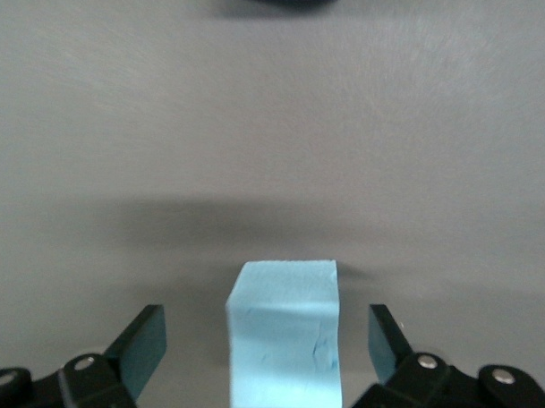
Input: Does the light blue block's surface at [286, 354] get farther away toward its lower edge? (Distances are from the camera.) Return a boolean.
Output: true
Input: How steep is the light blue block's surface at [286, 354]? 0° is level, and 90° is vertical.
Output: 5 degrees
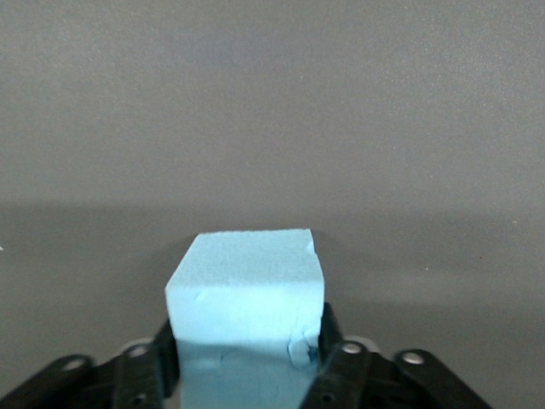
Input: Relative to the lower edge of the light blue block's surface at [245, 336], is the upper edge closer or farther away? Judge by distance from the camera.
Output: closer
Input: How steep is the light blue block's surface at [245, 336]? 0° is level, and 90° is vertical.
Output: 3 degrees
